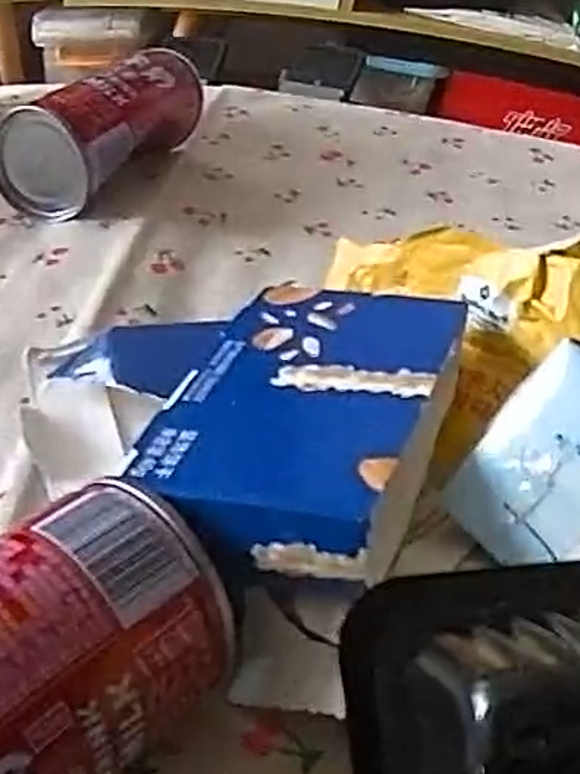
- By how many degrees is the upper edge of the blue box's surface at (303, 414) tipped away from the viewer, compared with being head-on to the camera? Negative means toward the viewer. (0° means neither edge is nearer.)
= 56
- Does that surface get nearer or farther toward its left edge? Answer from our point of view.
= farther
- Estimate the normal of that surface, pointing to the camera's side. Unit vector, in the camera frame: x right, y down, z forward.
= (-0.09, -0.84, -0.53)
